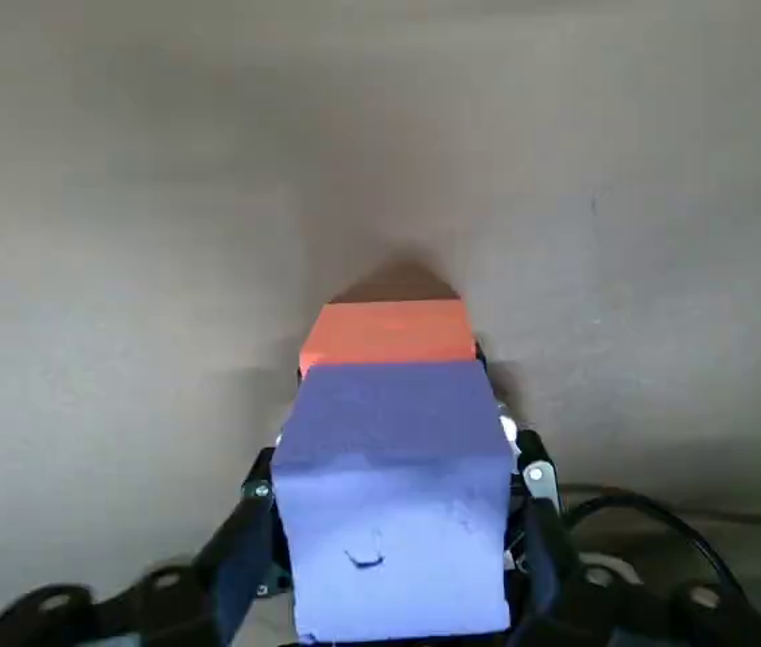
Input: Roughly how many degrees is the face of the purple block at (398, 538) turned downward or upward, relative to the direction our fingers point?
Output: 12° down.
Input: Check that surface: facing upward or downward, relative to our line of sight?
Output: Down.
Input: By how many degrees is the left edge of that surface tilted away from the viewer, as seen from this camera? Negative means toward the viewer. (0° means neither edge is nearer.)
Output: 2
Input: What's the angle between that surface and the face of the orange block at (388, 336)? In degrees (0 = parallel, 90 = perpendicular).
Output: 89°.
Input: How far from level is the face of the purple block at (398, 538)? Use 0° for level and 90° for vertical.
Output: 2°.
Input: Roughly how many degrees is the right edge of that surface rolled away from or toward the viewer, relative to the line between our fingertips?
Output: 2° away.
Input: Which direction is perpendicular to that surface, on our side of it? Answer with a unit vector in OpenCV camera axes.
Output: x=-0.06, y=0.32, z=-0.95
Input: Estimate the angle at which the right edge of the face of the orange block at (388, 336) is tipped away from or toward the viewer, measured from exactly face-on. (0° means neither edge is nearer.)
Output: 4° toward.
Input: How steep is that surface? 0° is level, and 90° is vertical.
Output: 89°.
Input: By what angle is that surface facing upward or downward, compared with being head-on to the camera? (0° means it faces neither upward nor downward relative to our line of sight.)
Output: 70° up.
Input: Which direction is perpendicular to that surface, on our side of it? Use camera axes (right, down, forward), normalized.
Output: x=-0.03, y=-0.95, z=-0.32
